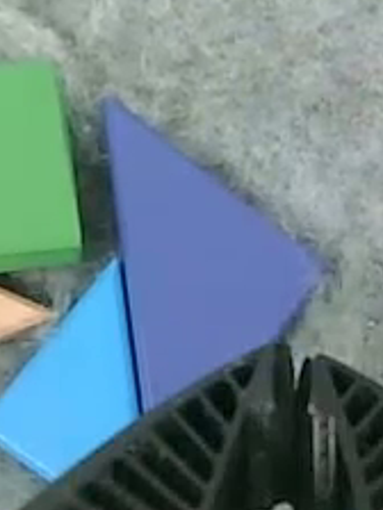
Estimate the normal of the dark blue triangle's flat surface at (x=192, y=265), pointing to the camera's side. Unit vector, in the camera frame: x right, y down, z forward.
x=0.03, y=-0.22, z=-0.97
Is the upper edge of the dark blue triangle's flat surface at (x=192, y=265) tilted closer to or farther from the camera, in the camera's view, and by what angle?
farther by 12°
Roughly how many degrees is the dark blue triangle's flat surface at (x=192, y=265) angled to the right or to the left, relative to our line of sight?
right by 2°
